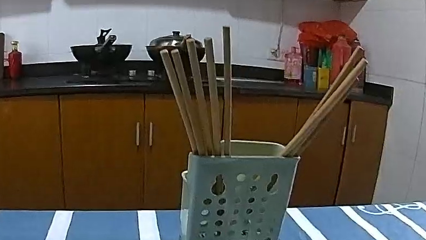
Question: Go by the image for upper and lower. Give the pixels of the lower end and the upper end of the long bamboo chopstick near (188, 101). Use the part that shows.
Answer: (202, 155) and (172, 49)

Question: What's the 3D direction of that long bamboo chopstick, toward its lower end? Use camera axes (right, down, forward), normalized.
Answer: [0.18, 0.82, 0.54]

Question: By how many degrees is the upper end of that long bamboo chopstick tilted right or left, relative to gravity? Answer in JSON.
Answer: {"direction": "left", "degrees": 17}

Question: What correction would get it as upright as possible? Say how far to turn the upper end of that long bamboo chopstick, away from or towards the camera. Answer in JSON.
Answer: {"turn": "away", "degrees": 24}

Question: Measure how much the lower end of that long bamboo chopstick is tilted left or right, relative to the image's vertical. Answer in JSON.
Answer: {"direction": "right", "degrees": 16}

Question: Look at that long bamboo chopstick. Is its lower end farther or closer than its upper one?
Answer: Farther

